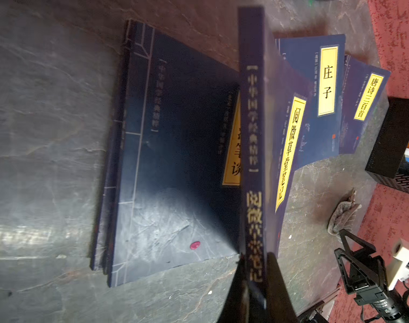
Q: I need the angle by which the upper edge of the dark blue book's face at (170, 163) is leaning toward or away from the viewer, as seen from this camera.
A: 16 deg toward.
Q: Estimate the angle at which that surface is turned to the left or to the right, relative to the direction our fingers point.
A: 41 deg right.
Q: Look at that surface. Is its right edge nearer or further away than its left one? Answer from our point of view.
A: Further away.
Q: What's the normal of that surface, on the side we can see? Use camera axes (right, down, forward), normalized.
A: [0.43, 0.26, -0.87]
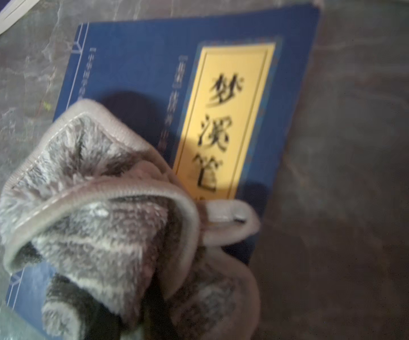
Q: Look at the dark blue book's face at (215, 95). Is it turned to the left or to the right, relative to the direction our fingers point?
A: Left.
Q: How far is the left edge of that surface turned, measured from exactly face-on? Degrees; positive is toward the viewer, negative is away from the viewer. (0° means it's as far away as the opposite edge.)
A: -6
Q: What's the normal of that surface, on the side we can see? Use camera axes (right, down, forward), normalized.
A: [-0.12, -0.09, -0.99]
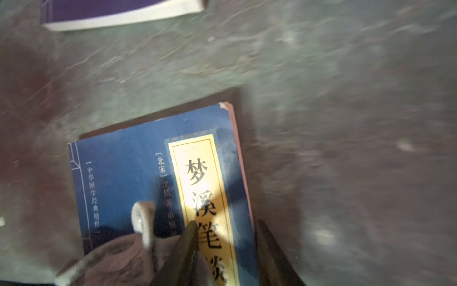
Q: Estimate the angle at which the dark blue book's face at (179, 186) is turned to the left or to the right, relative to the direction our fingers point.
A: 16 deg left.
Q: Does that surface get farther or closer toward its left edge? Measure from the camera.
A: Farther.
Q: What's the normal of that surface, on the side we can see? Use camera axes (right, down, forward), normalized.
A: [-0.23, 0.02, -0.97]
